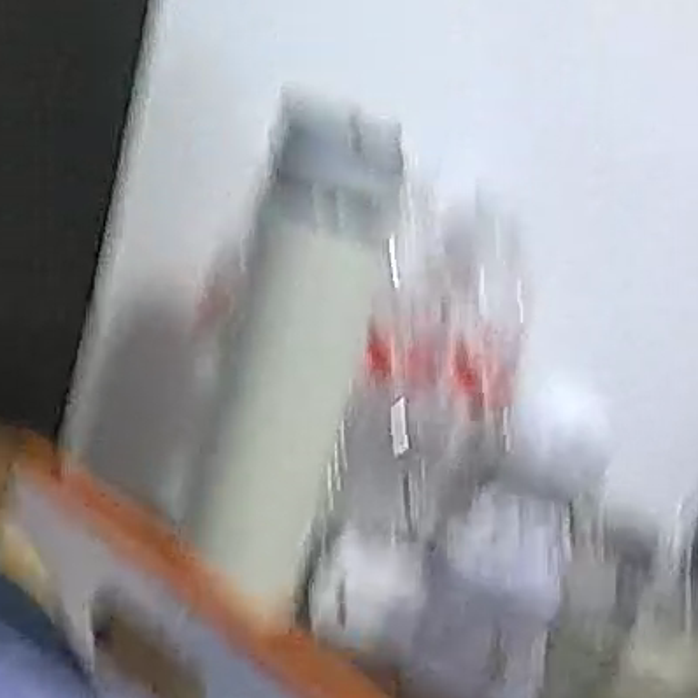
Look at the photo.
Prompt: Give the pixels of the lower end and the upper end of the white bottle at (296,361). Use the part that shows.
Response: (234,612) and (347,108)

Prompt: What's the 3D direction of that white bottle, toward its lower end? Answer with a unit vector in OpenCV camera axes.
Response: (-0.24, 0.96, 0.12)

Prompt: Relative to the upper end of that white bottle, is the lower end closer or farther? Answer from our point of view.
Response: Farther.

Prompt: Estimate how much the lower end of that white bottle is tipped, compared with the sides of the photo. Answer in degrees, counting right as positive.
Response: -13

